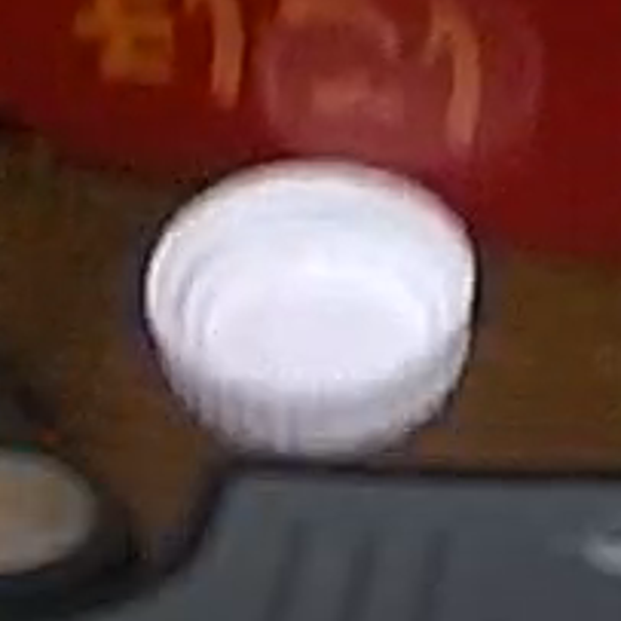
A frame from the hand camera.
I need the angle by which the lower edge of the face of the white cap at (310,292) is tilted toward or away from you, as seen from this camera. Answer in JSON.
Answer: {"direction": "toward", "degrees": 39}
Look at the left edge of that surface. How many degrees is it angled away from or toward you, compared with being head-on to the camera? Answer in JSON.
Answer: {"direction": "away", "degrees": 5}
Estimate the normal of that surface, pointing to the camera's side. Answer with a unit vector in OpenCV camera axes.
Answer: (-0.07, -0.62, -0.78)
